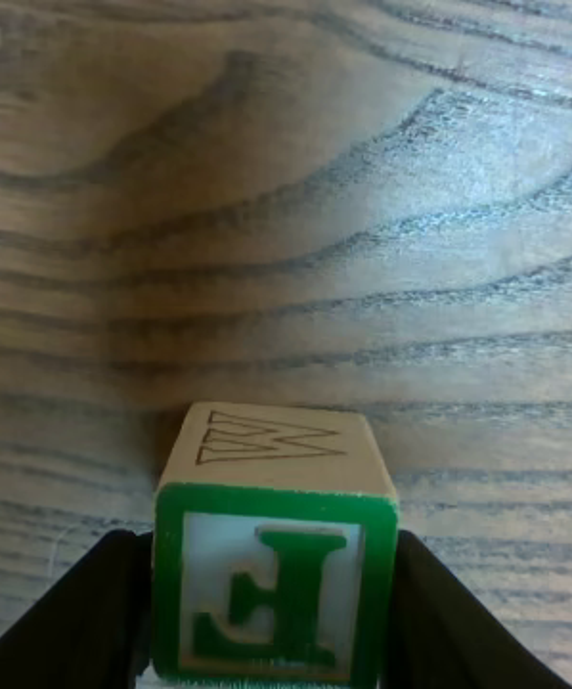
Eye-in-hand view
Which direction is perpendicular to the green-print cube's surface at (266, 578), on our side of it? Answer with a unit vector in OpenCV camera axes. (0.04, 0.11, -0.99)
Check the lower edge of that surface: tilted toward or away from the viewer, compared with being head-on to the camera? away
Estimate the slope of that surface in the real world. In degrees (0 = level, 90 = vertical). 6 deg
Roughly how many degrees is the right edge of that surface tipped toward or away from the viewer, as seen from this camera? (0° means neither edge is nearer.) 0 deg
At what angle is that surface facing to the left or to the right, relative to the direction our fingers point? left by 2 deg
